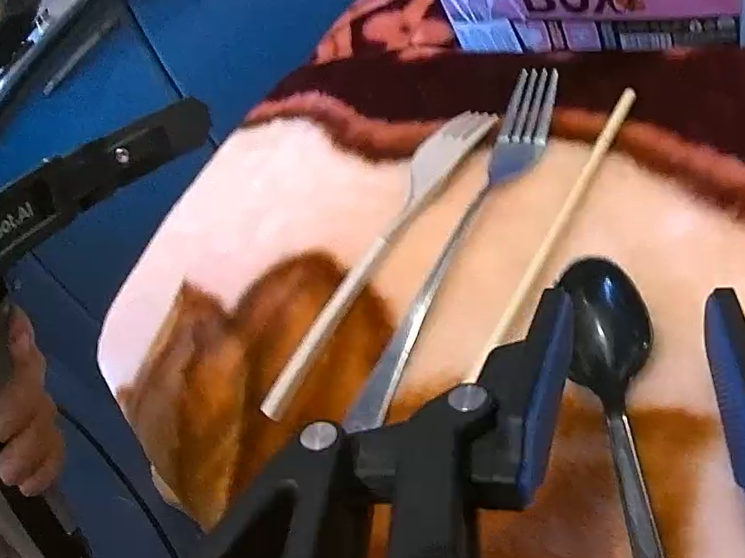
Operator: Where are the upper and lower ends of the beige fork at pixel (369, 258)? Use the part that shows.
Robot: (483, 105) and (271, 418)
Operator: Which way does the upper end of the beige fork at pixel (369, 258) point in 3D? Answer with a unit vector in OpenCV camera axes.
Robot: (0.56, -0.80, 0.19)
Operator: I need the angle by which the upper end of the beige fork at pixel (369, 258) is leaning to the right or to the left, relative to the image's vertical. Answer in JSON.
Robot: {"direction": "right", "degrees": 34}
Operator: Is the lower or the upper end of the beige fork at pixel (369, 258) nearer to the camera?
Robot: lower
